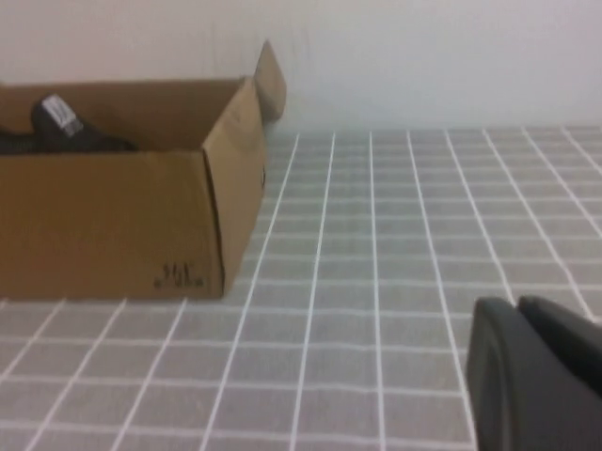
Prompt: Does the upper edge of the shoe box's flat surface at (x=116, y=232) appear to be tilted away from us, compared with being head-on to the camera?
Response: no

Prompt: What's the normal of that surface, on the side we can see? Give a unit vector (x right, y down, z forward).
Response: (-0.06, 0.52, -0.85)

